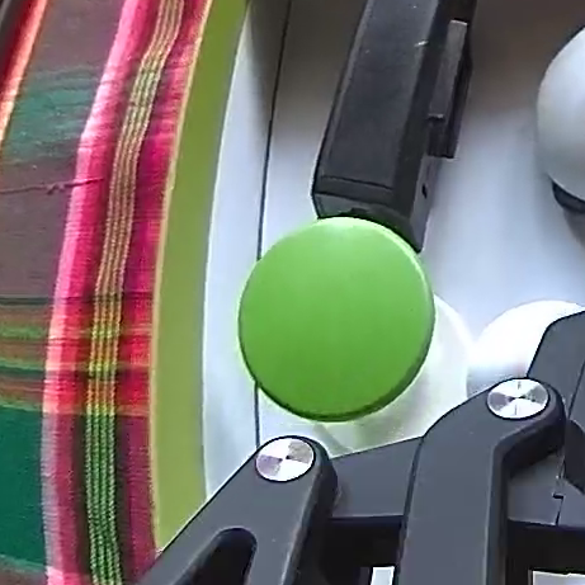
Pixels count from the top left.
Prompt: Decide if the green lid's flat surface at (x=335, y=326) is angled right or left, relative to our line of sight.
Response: Left.

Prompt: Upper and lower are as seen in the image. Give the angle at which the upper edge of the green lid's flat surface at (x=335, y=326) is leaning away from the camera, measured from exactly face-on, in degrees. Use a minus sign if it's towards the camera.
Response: 18

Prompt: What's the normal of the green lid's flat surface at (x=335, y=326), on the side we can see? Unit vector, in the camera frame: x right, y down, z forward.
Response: [-0.38, -0.33, -0.86]

